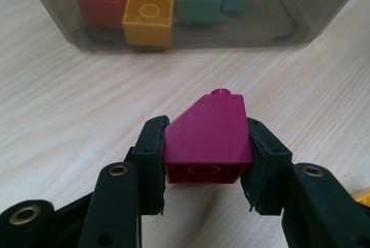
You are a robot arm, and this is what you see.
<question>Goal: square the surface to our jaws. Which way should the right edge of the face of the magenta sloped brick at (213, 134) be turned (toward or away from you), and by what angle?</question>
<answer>turn it away from me by 3 degrees</answer>
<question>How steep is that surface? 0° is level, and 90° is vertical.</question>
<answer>6 degrees</answer>
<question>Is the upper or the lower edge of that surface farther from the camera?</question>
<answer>the upper edge</answer>
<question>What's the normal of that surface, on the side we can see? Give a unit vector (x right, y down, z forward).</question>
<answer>[-0.04, -0.57, -0.82]</answer>
